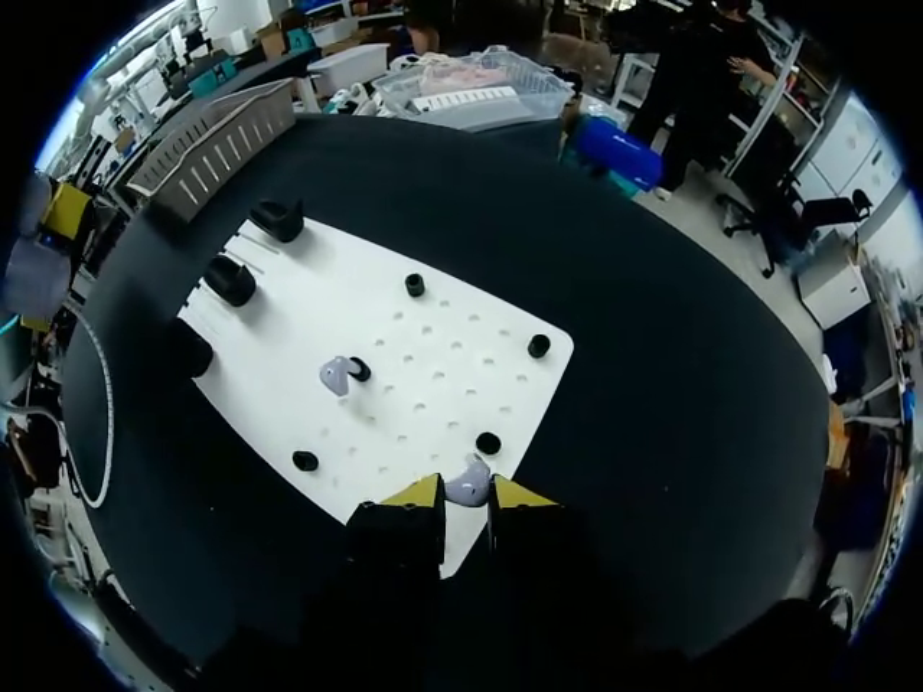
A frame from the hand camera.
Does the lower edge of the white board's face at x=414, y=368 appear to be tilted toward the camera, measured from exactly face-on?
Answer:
Yes.
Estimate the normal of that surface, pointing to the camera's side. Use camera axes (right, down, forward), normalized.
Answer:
x=-0.01, y=-0.36, z=-0.93
